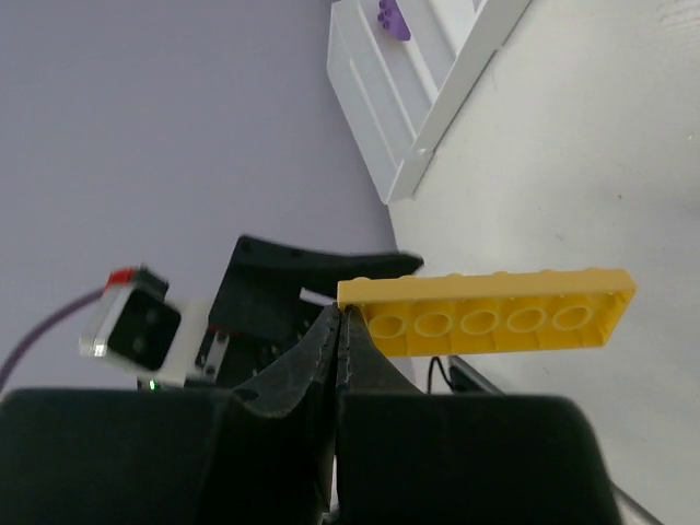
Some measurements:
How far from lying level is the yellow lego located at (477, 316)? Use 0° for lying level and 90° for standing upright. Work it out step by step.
Ends: right (639, 307); left (338, 323)
Axis, left to right (right, down, forward): [1.00, -0.05, -0.04]
Up: [-0.93, 0.31, -0.20]
Result: 70°

